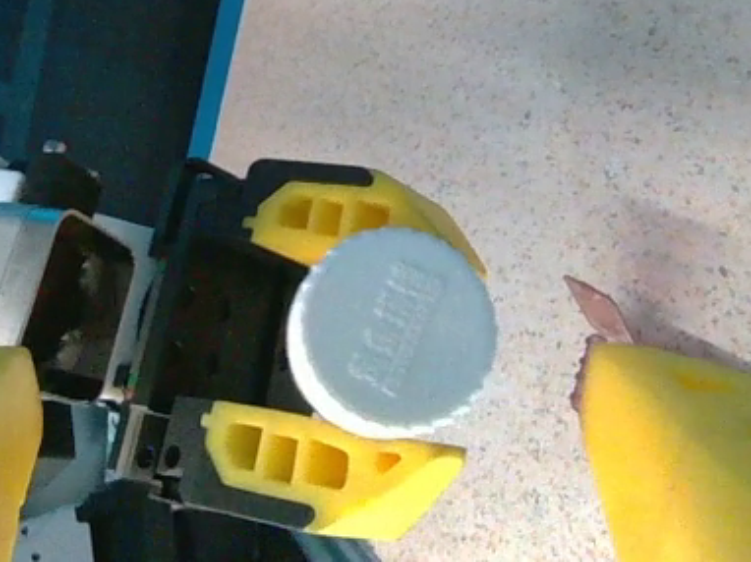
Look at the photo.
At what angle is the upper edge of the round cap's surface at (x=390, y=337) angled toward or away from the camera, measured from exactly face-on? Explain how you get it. Normal (right, down, forward): [0.09, -0.16, -0.98]
Result: 5° away
